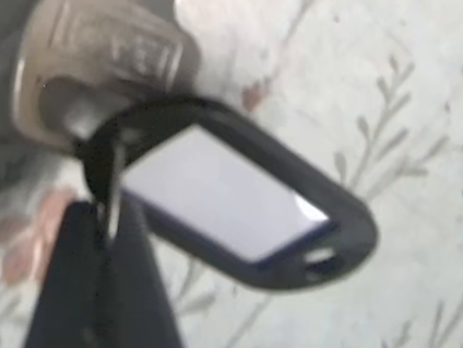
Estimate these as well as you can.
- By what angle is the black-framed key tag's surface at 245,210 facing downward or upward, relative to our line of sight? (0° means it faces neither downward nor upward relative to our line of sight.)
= downward by 59°
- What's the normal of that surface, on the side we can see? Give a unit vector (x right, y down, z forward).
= (0.17, 0.83, -0.54)
